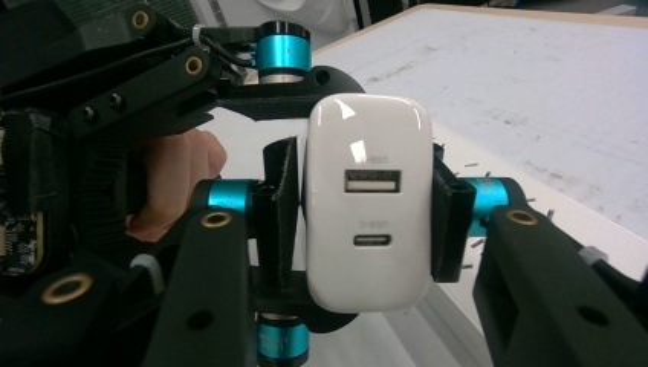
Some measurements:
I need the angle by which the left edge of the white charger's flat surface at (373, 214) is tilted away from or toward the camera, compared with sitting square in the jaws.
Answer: 1° toward.
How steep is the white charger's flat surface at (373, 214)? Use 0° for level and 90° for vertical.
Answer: 56°.
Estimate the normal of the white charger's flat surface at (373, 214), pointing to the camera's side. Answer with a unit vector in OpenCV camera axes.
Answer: (0.02, 0.05, -1.00)
